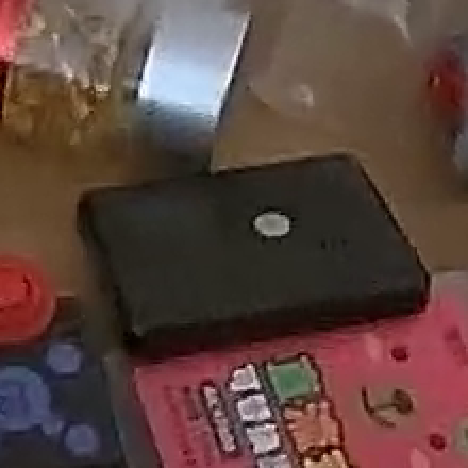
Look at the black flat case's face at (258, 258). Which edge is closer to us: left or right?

the left edge

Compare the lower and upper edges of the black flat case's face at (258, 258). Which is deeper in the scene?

the upper edge

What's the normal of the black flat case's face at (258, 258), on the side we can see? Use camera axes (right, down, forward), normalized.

(0.09, -0.69, -0.72)

